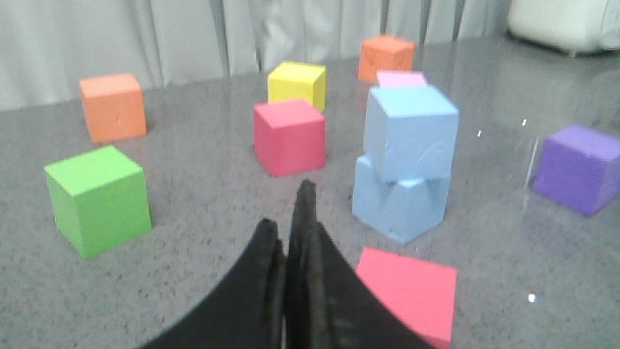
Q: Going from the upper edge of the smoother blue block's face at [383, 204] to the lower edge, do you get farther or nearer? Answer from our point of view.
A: Farther.
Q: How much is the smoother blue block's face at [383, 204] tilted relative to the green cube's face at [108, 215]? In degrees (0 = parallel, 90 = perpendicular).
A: 87 deg.
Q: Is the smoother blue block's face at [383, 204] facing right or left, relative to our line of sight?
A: Left.
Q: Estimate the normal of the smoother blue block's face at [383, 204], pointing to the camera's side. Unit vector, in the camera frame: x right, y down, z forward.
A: [-0.75, 0.32, -0.58]
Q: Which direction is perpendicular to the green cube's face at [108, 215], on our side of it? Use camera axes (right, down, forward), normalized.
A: [0.70, 0.37, -0.61]
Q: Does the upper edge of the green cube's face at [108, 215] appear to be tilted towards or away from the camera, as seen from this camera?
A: Towards the camera.
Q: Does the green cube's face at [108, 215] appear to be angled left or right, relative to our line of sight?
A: Right.
